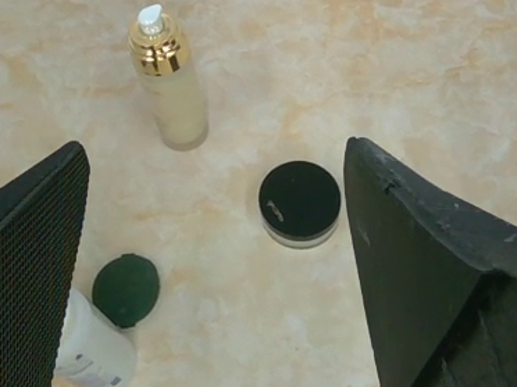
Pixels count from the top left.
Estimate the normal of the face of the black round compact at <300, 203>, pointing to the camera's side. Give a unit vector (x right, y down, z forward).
x=-0.07, y=-0.38, z=-0.92

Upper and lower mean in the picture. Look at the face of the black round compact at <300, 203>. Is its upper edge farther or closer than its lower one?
farther

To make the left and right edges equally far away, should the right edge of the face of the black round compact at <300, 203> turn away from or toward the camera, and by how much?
0 degrees

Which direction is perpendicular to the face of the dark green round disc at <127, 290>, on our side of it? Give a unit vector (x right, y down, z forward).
x=-0.06, y=-0.39, z=-0.92

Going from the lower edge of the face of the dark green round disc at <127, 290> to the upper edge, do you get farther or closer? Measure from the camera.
farther

